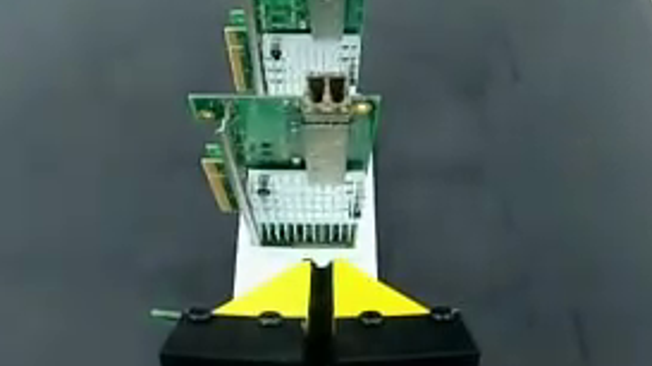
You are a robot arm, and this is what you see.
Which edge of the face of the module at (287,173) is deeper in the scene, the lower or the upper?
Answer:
The lower edge.
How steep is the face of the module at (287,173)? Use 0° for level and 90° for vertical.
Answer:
86 degrees.
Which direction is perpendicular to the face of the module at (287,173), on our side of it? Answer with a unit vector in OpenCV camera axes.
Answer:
(-0.03, 0.86, -0.51)
